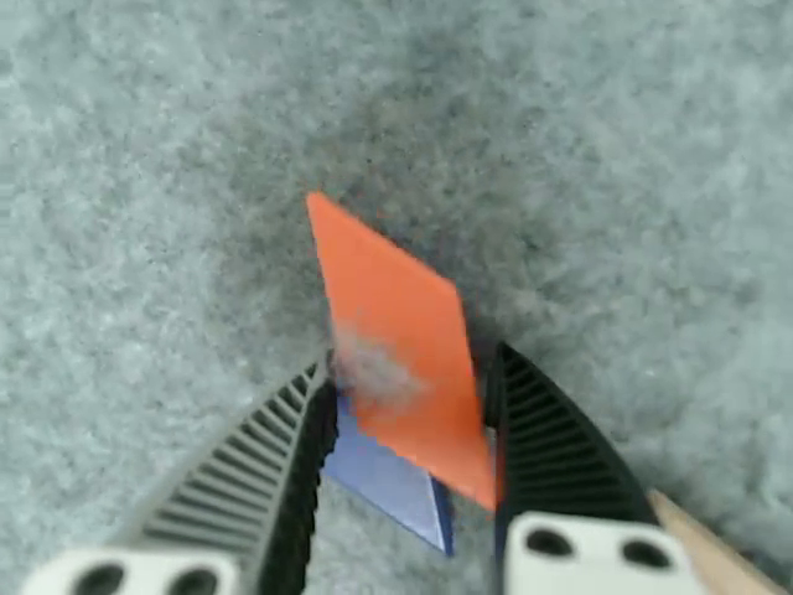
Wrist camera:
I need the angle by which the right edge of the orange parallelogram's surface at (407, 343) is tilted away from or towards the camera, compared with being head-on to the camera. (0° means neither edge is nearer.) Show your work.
Normal (right, down, forward): x=-0.15, y=0.33, z=-0.93
Result: 8 degrees towards
